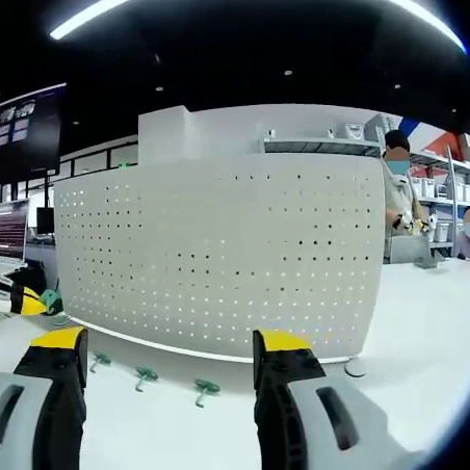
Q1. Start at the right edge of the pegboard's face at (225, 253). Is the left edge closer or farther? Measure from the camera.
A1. Farther

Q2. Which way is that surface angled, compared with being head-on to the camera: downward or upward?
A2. Downward

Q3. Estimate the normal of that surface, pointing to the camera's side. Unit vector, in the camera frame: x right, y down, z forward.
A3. (-0.11, 0.10, -0.99)

